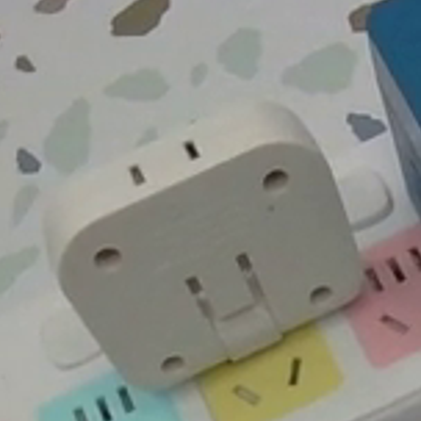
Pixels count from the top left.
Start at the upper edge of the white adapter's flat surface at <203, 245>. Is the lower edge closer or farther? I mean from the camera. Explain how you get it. Normal (right, down, forward): (0.27, 0.56, -0.78)
Result: farther
